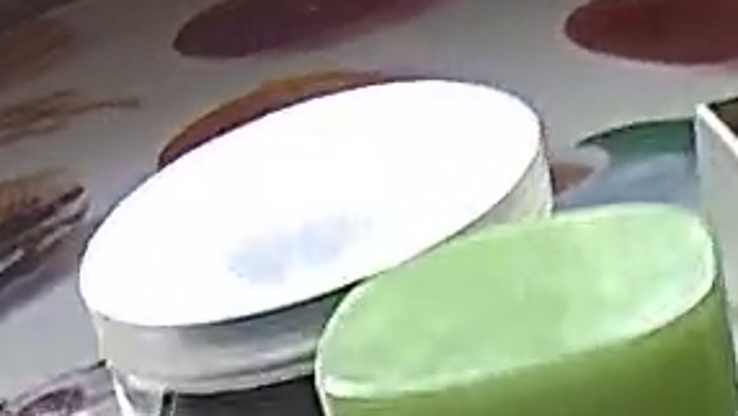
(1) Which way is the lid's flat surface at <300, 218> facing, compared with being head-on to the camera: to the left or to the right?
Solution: left
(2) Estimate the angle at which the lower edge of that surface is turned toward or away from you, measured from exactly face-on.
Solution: 64° toward
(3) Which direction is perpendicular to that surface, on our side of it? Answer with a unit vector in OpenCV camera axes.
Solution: x=-0.24, y=-0.87, z=-0.43
